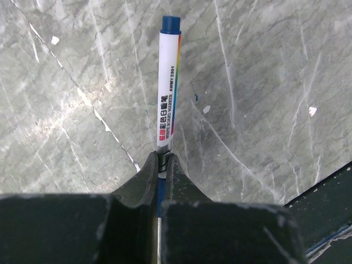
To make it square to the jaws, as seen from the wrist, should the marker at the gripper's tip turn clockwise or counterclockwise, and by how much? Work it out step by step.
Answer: Ends: upper (172, 16); lower (162, 178)
Axis, lower to upper (right, down, forward): x=0.07, y=-0.86, z=-0.50
Fingers: x=0.01, y=-0.77, z=0.64
Result: Turn it counterclockwise by 4 degrees
